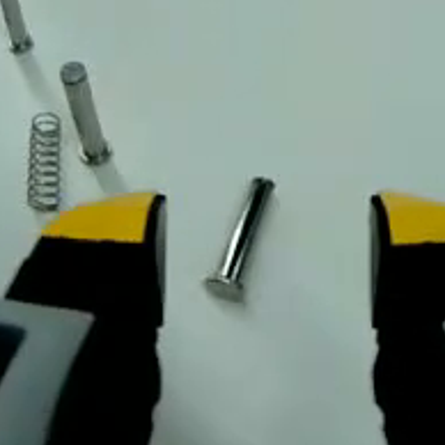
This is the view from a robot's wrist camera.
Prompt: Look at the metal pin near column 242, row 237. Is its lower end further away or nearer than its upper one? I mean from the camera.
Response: nearer

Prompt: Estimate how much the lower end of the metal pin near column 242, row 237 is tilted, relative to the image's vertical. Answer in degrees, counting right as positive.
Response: -19

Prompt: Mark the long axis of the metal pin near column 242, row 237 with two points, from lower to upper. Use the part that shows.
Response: column 221, row 297 and column 263, row 177

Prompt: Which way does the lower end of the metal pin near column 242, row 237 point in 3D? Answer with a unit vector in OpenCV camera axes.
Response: [-0.30, 0.79, -0.54]

